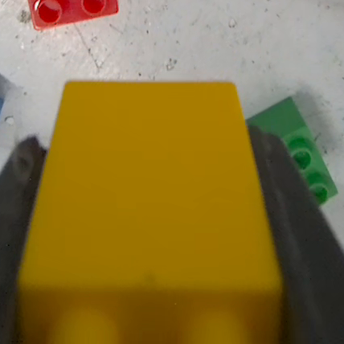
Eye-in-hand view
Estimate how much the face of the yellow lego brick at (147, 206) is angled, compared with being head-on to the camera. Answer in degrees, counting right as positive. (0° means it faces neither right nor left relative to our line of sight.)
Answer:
2
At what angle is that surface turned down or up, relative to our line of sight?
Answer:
Up by 42°
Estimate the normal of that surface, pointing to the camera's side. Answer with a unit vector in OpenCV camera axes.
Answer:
[0.05, -0.70, -0.72]
